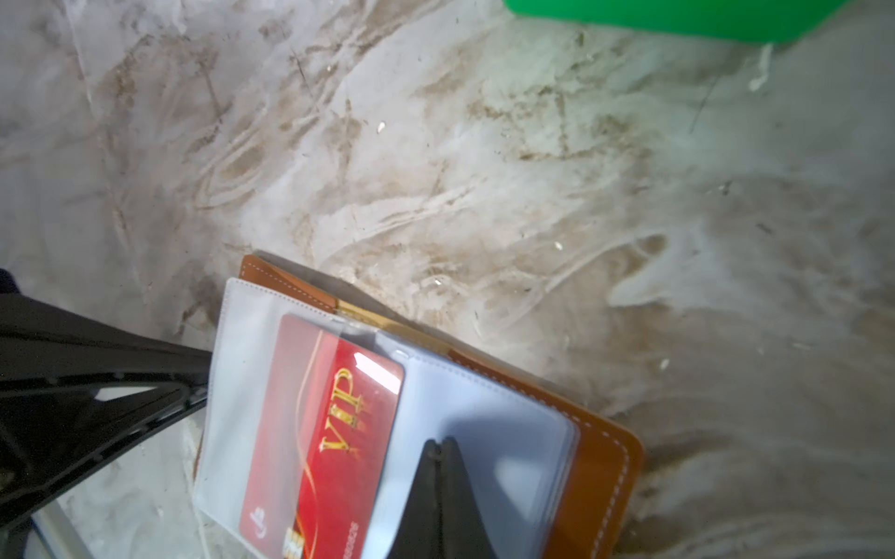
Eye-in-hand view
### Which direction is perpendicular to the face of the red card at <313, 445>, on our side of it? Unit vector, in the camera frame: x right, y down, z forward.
(-0.35, -0.01, -0.94)

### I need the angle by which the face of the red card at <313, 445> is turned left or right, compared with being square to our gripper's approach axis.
24 degrees left

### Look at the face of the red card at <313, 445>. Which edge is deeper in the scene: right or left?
left

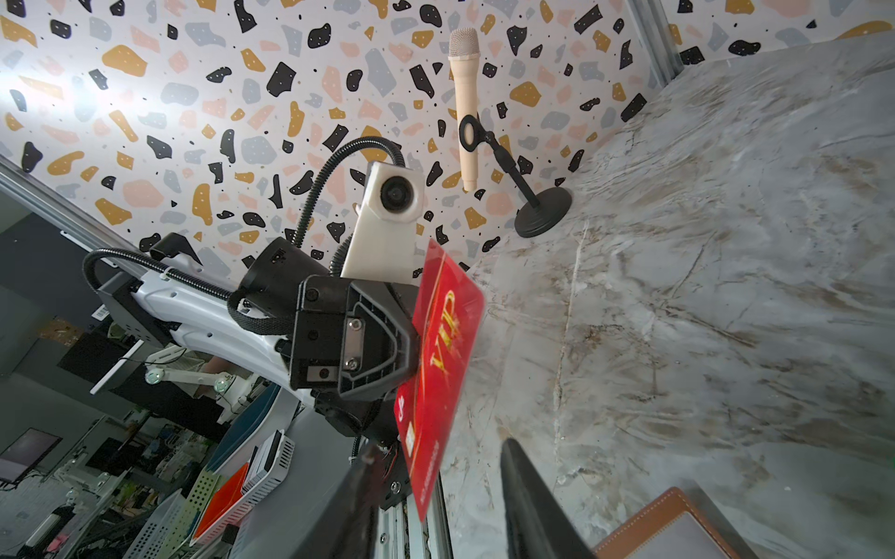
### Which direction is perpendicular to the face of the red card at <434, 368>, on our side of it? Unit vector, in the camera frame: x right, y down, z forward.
(-0.92, -0.09, -0.39)

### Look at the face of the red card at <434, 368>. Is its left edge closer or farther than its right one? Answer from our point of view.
farther

